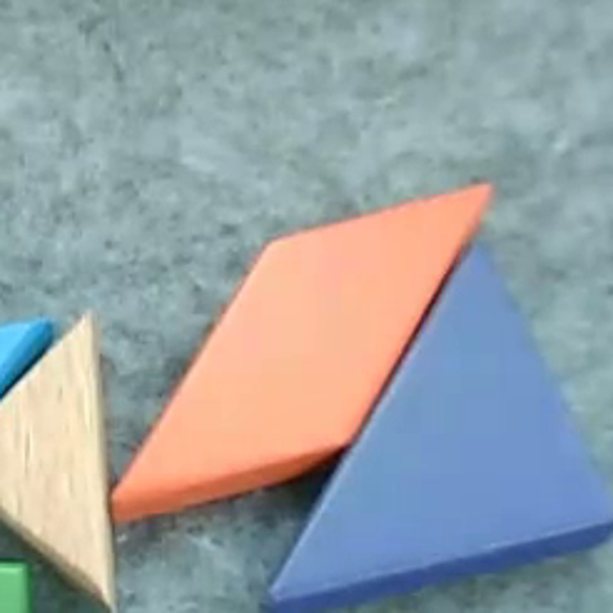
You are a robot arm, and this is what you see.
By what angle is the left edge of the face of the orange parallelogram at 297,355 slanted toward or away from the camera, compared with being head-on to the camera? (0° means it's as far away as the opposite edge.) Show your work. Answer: Normal (right, down, forward): [0.08, -0.52, -0.85]
Result: toward the camera by 5 degrees
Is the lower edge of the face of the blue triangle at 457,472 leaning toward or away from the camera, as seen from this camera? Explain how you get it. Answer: Normal (right, down, forward): [0.07, -0.53, -0.85]
Result: toward the camera
